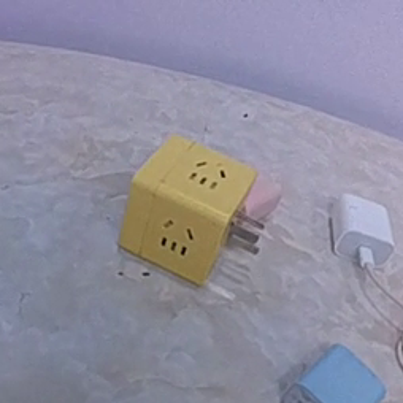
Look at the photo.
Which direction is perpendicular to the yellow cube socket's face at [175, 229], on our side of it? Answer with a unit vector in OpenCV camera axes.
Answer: [-0.36, 0.51, -0.78]
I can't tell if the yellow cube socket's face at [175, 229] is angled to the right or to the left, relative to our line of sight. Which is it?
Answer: Left.
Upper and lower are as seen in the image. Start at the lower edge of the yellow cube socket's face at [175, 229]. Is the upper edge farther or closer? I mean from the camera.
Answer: Closer.
